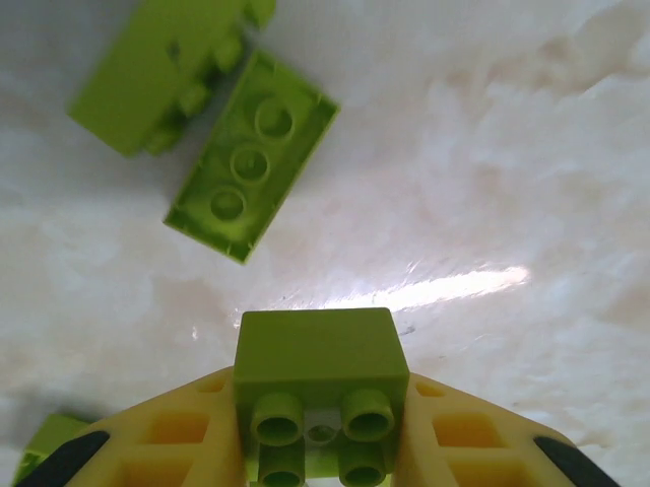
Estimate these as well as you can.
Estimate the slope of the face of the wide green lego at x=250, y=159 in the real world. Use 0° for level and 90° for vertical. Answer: 3 degrees
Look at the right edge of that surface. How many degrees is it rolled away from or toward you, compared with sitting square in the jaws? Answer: 4 degrees away from me
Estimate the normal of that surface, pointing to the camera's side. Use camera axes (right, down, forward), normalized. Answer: (0.08, 0.31, -0.95)
